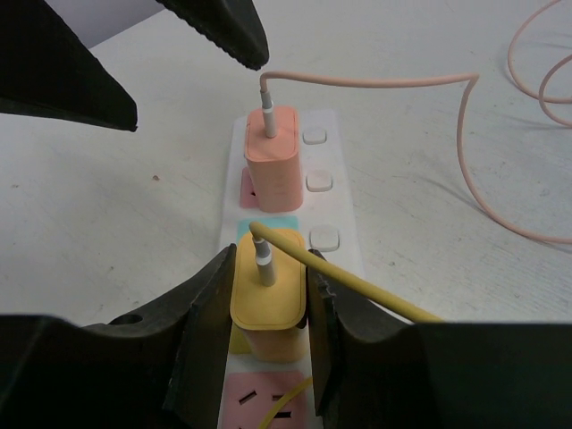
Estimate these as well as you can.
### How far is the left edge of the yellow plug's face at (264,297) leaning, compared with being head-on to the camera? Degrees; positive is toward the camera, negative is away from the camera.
-8

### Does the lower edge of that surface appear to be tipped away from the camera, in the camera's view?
No.

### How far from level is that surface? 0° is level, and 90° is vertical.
2 deg.

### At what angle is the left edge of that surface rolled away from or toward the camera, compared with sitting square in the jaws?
4 deg away.

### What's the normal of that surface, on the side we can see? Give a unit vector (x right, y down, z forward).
(-0.07, -0.61, -0.79)

